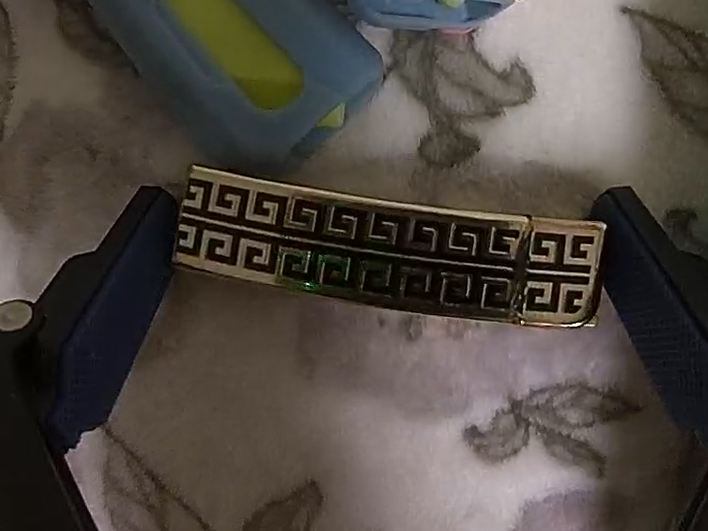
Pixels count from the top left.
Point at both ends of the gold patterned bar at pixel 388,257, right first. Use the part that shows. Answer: 600,281 and 177,213
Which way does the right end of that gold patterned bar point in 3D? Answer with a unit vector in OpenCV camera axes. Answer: (0.98, 0.18, -0.08)
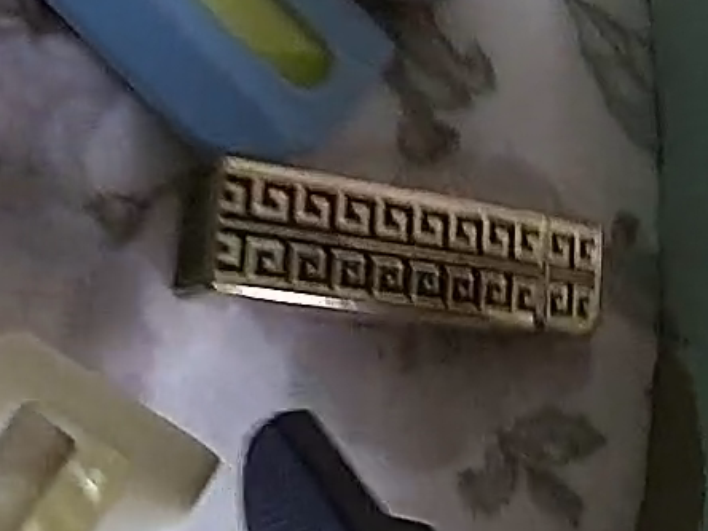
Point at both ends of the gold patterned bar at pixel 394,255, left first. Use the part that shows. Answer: 181,221 and 605,286
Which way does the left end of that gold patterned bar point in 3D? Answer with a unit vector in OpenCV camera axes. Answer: (-0.86, -0.13, -0.49)
